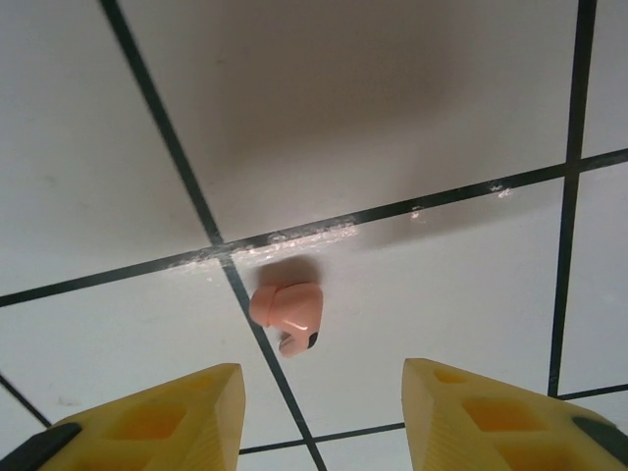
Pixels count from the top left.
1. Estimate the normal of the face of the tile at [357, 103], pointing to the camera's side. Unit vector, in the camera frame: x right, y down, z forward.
x=0.01, y=0.50, z=-0.86
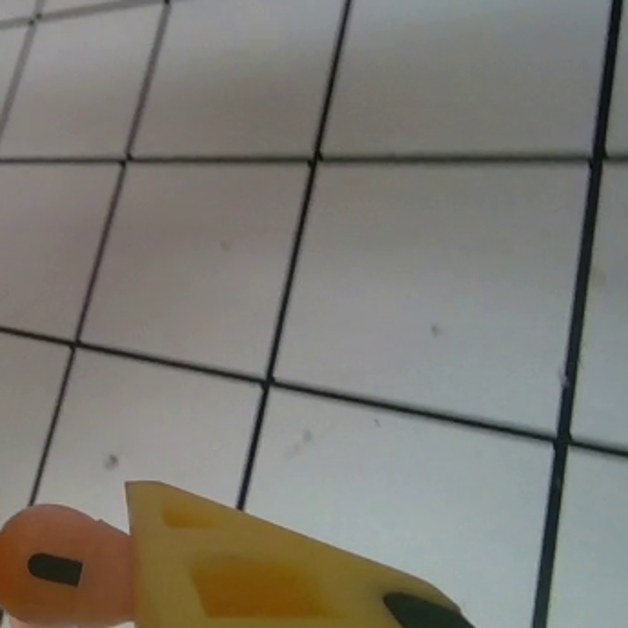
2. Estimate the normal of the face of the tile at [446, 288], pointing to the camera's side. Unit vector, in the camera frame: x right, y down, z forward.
x=-0.29, y=-0.27, z=-0.92
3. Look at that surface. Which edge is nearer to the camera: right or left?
Right.
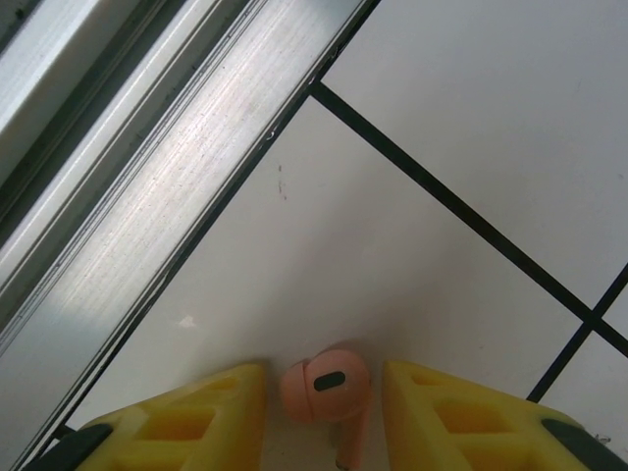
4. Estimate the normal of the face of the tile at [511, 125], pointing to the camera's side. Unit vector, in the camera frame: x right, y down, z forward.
x=0.14, y=0.09, z=-0.99
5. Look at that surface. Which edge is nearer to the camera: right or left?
Left.
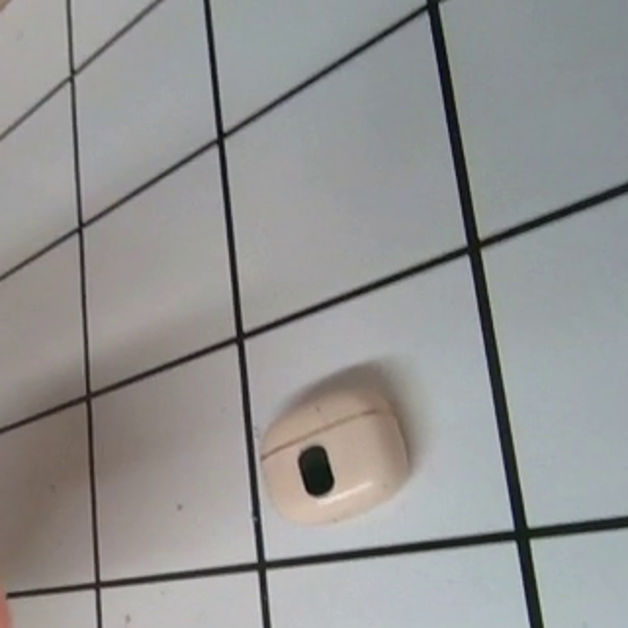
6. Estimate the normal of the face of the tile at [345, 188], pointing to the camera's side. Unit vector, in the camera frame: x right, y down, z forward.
x=-0.54, y=-0.25, z=-0.80
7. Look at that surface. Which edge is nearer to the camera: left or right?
Right.
